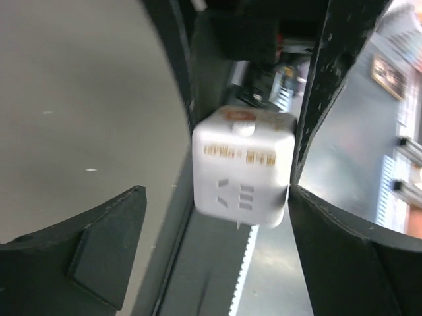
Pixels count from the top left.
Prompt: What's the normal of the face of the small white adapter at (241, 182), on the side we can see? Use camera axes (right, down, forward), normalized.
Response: [-0.34, 0.43, -0.83]

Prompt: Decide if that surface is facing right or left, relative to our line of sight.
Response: left

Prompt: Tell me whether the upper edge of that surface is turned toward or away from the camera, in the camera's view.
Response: toward

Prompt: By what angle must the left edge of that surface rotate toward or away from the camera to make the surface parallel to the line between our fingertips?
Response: turn it toward the camera by 18°

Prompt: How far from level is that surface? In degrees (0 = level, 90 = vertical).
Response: 57°

